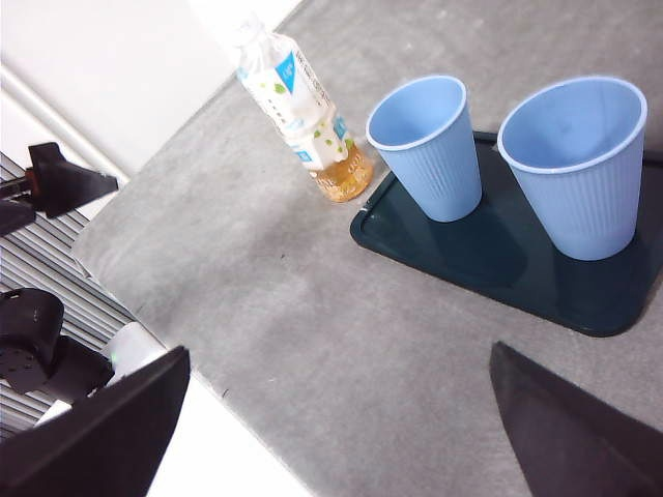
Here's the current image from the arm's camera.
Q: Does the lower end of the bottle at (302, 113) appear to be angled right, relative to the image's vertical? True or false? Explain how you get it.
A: Ends: lower (358, 194); upper (238, 21)
Result: true
